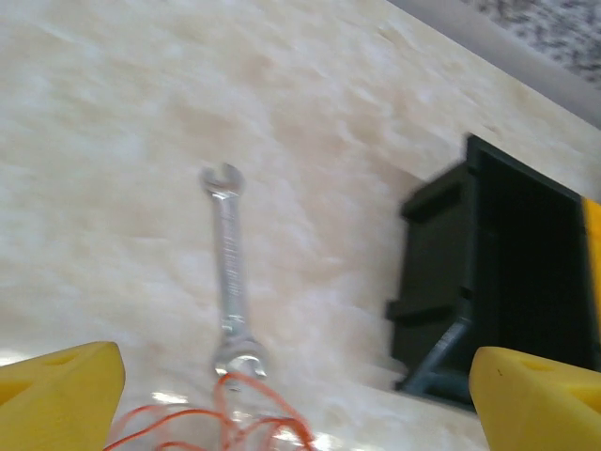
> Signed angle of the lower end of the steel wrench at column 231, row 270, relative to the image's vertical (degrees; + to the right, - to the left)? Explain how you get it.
Ends: lower column 242, row 381; upper column 221, row 165
Result: 6
